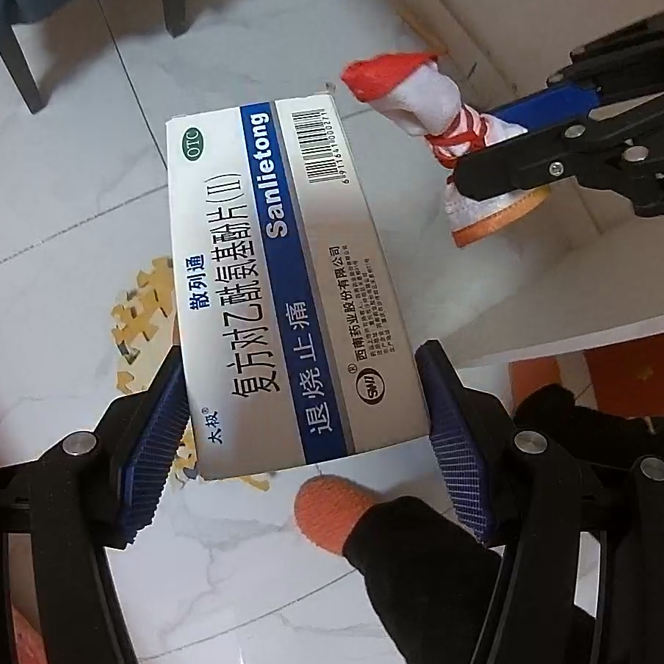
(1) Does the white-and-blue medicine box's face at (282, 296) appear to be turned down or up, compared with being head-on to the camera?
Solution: up
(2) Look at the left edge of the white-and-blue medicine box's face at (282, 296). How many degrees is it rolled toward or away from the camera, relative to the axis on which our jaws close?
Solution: 4 degrees toward
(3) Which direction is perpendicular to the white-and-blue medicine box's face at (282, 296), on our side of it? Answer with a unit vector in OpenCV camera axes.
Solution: [0.14, -0.28, -0.95]
